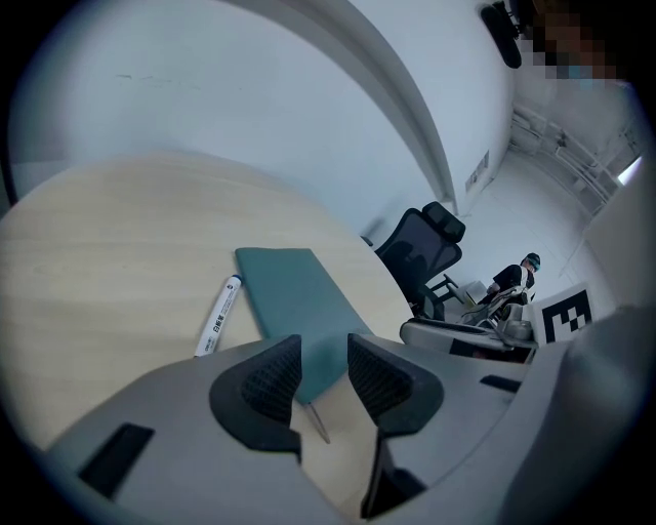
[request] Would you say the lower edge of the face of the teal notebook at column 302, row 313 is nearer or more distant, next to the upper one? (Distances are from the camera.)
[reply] nearer
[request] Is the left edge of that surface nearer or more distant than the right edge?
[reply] nearer
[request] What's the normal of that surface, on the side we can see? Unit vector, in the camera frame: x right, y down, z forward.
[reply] [0.48, -0.71, -0.51]
